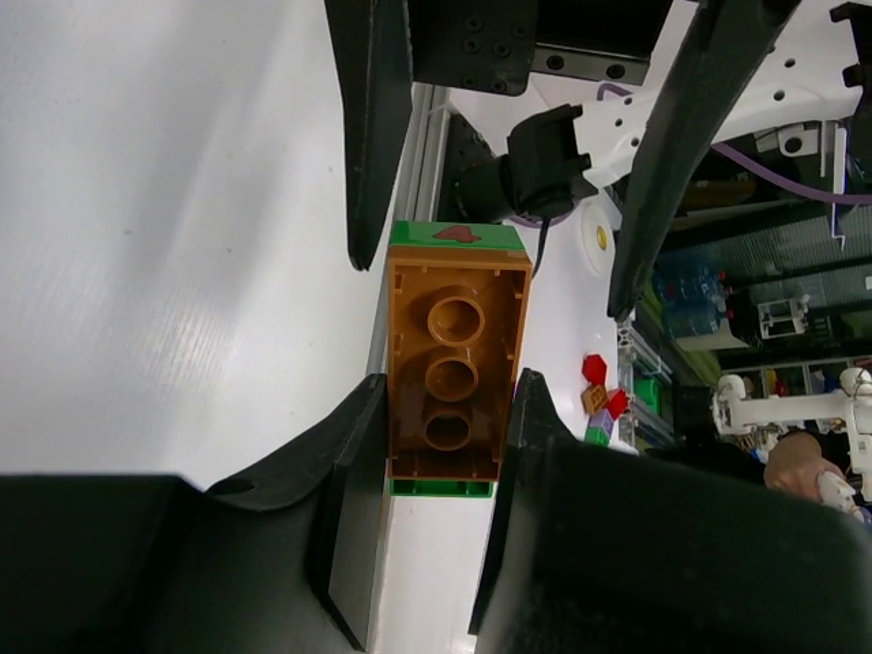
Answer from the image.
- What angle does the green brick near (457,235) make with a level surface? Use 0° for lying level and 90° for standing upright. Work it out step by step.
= Ends: right (524,239); left (390,231)
Axis, left to right (right, down, forward): x=1.00, y=0.06, z=0.01
Up: x=0.78, y=-0.16, z=-0.61
Result: 50°
